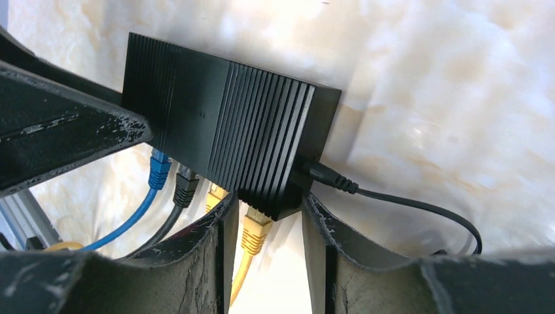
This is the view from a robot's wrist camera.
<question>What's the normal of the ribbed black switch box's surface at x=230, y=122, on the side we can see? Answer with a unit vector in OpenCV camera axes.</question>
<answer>x=-0.53, y=0.09, z=-0.84</answer>
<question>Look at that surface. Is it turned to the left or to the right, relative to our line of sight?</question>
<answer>To the left</answer>
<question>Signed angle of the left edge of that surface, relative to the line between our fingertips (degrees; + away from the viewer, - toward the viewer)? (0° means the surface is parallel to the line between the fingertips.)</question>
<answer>33</answer>
